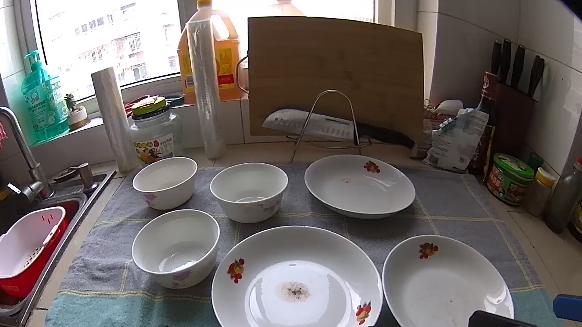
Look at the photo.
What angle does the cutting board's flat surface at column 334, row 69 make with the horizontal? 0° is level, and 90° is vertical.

72 degrees

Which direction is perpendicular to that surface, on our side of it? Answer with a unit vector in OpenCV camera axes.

x=0.03, y=0.15, z=-0.99

